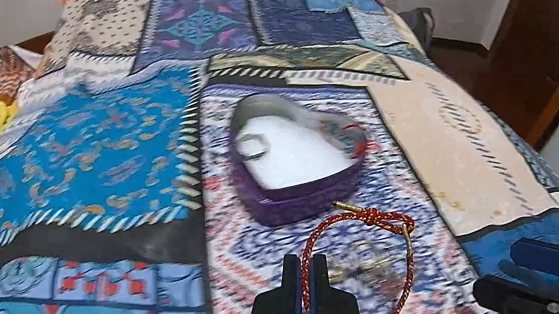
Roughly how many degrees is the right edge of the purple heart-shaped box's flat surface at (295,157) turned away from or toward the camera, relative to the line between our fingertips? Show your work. Normal (right, down, forward): x=0.19, y=-0.75, z=-0.64
Line between the fingertips: x=1.00, y=0.00, z=-0.07
Result: Away from the camera by 13°.
